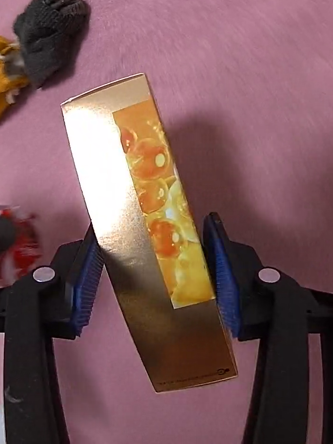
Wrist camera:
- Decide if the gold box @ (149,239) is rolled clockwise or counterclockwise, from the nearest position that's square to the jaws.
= CCW
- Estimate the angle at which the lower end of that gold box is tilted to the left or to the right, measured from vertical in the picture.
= Right by 17 degrees
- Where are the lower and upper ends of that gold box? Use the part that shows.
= (200,389) and (104,84)
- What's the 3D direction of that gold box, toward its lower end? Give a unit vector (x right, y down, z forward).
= (0.30, 0.95, 0.04)
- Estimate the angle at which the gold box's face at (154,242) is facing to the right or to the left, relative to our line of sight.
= Left by 10 degrees
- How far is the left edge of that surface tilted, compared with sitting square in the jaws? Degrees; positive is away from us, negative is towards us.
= 10
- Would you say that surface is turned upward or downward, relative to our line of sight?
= Down
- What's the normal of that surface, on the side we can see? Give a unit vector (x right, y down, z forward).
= (-0.13, 0.09, -0.99)
